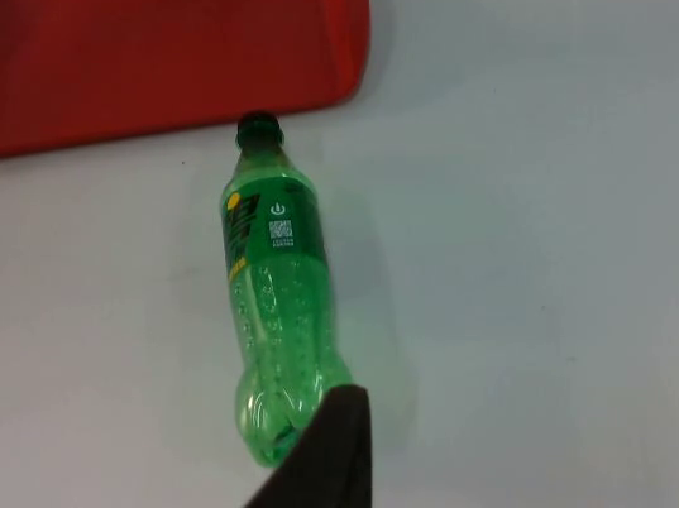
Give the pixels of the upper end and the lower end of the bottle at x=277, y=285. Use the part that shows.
x=260, y=112 and x=294, y=463
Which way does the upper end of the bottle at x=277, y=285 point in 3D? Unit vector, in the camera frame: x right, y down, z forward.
x=-0.13, y=-0.82, z=0.56
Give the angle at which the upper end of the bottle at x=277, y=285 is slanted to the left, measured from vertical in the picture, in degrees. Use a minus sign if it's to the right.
6
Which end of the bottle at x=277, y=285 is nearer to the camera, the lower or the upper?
Lower.
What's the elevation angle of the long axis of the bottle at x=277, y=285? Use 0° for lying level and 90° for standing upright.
3°.
